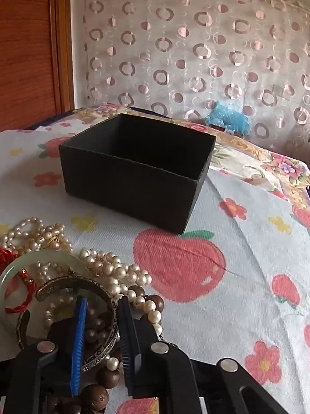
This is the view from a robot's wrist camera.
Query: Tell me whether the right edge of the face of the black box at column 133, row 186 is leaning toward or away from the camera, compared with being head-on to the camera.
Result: toward
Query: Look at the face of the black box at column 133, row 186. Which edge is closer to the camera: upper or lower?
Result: upper
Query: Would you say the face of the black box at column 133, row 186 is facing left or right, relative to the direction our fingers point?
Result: left
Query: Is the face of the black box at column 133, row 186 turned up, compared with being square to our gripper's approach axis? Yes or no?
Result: no
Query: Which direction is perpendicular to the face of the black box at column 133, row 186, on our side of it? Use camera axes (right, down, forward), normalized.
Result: x=-0.35, y=0.55, z=-0.76
